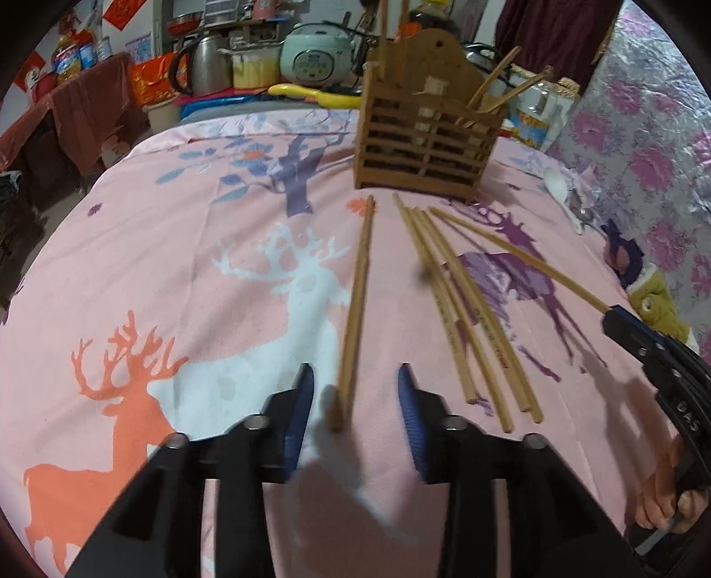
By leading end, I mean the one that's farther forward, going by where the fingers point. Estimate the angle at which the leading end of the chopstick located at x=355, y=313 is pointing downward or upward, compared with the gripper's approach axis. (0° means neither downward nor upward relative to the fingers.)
38 degrees up
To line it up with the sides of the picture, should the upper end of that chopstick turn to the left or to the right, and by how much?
Turn it 7 degrees left
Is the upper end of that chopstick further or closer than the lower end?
Further
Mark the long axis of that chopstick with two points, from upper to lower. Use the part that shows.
x=370, y=195 and x=340, y=432
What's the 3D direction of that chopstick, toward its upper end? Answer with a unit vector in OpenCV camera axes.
(0.11, -0.76, 0.64)
